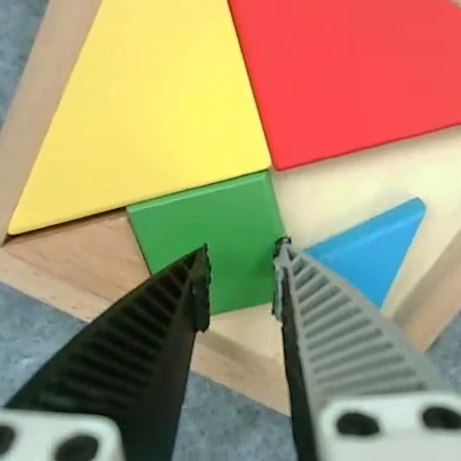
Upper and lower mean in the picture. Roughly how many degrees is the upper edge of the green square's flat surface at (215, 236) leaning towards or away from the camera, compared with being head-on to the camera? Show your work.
Normal (right, down, forward): [-0.04, 0.43, -0.90]
Result: 26 degrees towards

